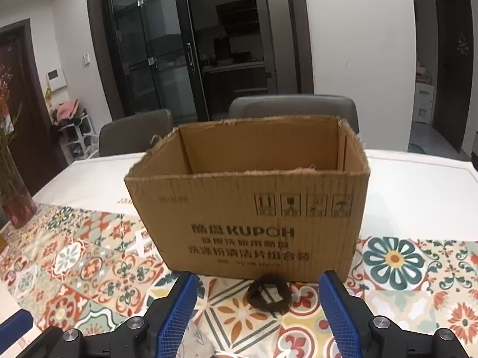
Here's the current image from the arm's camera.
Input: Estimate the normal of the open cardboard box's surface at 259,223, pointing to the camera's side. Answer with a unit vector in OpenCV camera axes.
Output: (-0.23, 0.54, -0.81)
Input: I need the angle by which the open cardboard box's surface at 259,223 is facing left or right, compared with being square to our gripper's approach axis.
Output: 11° left
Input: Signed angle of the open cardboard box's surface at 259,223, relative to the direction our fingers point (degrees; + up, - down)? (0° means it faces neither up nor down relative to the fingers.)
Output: -27
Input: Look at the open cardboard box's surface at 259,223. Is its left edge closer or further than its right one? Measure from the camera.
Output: further
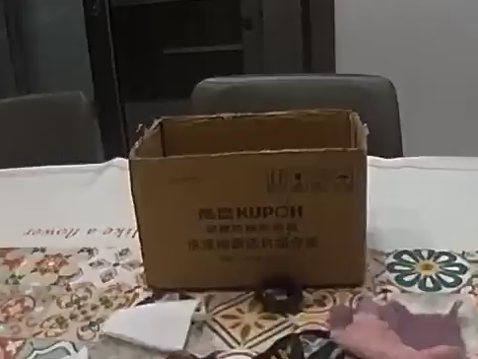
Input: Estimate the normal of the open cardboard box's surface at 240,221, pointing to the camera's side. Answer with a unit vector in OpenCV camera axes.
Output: (-0.11, 0.42, -0.90)
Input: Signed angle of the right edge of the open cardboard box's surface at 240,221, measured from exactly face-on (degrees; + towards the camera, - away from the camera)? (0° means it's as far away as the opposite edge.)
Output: 7
